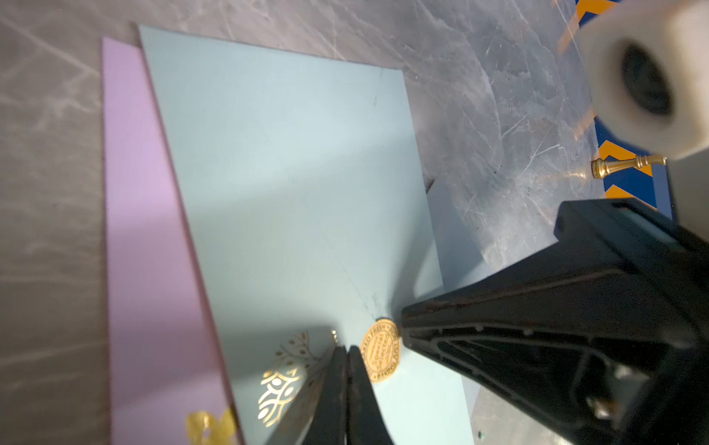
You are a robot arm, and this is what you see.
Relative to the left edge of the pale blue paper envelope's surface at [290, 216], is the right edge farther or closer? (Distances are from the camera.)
Farther.

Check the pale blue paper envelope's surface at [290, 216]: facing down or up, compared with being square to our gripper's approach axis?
Up.

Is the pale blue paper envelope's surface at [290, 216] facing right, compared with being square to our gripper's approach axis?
Yes.

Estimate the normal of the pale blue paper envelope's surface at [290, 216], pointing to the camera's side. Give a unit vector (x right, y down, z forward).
x=0.60, y=-0.04, z=-0.80

